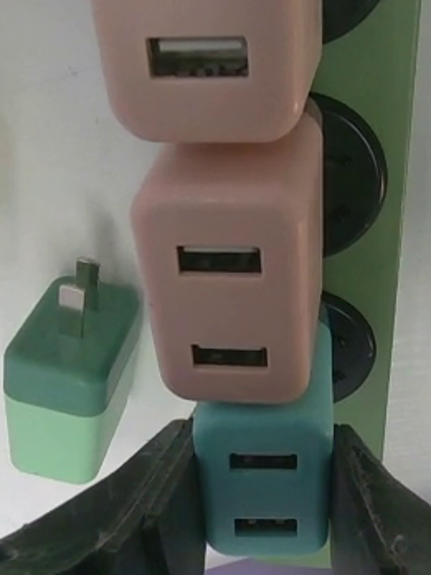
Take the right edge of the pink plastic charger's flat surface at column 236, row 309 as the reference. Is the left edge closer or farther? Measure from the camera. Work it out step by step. Normal (right, down, forward): (-0.15, 0.58, -0.80)
Result: farther
